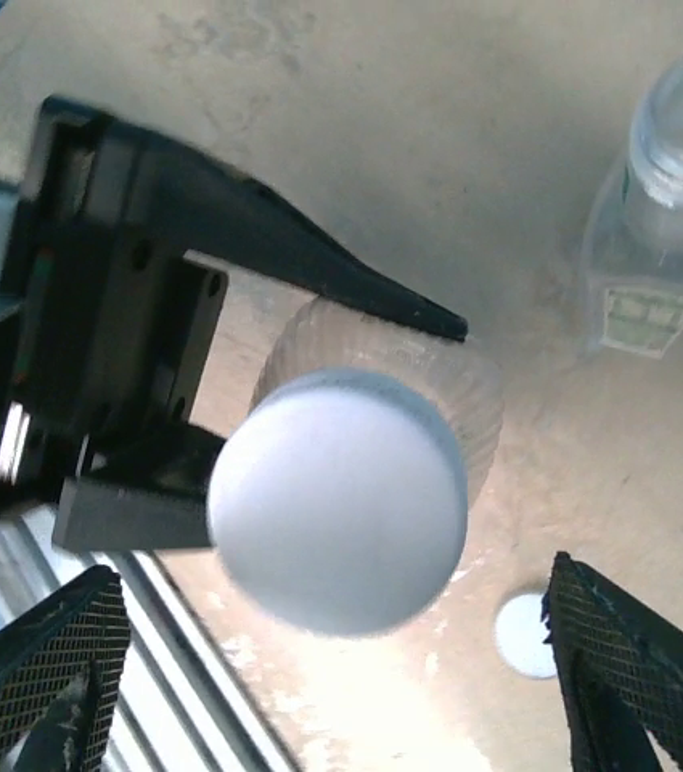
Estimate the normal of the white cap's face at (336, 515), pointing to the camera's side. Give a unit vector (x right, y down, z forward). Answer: [-0.19, 0.09, -0.98]
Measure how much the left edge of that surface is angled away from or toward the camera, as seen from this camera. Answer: 12 deg away
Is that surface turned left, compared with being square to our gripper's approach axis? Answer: Yes
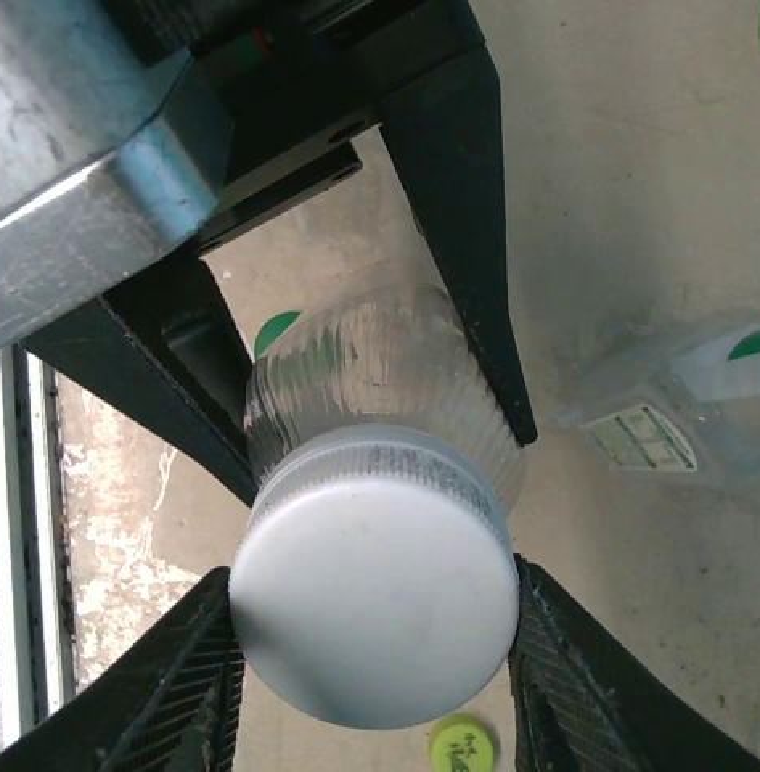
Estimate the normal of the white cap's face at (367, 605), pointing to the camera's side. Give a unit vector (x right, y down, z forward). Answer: [-0.04, 0.21, -0.98]
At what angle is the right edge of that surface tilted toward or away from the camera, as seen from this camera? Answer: 4 deg toward
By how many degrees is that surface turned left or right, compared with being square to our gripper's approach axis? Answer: 3 deg left
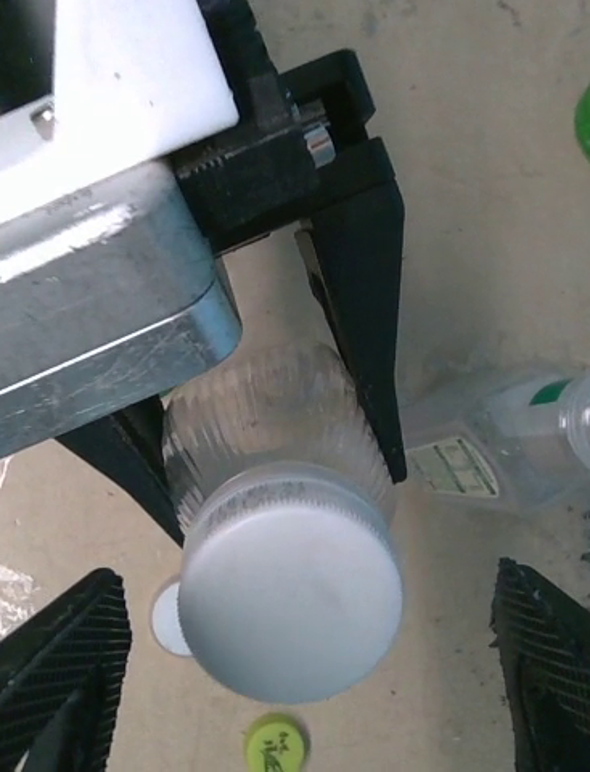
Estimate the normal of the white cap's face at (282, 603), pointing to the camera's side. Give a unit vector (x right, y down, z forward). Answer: [0.05, 0.16, -0.99]
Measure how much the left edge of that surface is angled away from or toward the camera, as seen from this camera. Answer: 2 deg toward
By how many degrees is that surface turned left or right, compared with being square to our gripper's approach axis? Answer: 5 deg right
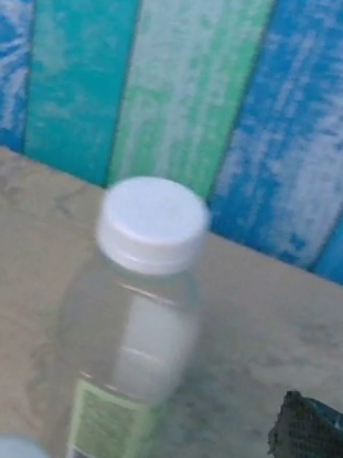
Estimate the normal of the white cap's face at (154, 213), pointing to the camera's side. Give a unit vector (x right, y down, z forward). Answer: [0.19, -0.70, -0.69]
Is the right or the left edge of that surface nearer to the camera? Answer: Left
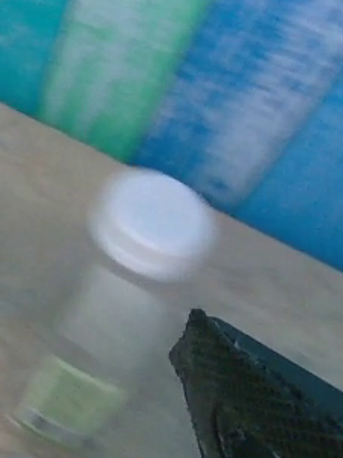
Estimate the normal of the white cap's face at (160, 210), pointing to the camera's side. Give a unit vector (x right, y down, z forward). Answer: [0.38, -0.54, -0.75]
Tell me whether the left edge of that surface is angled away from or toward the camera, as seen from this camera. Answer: Toward
